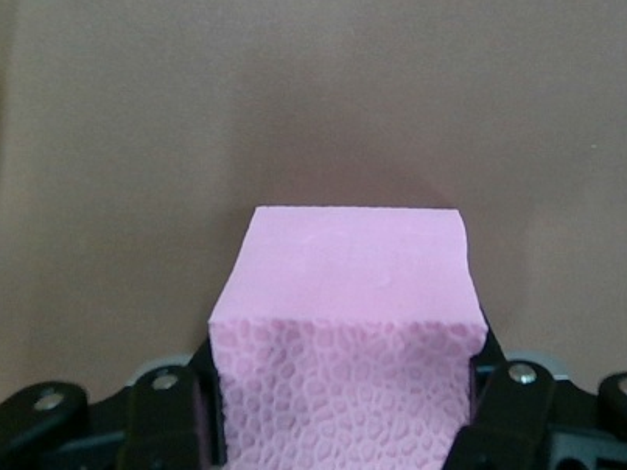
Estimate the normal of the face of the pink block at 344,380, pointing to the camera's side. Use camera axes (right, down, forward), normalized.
(-0.09, 0.32, -0.94)
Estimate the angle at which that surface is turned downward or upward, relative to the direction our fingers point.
Up by 1 degree.
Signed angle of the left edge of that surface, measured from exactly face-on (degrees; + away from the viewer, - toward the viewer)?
3
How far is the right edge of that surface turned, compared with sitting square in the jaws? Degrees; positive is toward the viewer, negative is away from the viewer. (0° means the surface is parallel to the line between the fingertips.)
-2
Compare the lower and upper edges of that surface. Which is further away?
Lower.
